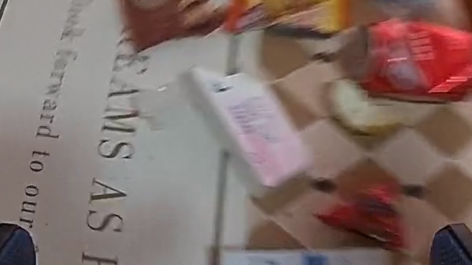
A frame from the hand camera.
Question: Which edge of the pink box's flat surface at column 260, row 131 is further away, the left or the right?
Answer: right

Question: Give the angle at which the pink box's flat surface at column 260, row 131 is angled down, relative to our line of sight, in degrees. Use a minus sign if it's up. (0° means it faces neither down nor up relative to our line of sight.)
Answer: -20

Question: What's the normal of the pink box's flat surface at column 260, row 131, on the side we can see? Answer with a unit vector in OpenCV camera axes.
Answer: [0.13, -0.33, -0.94]

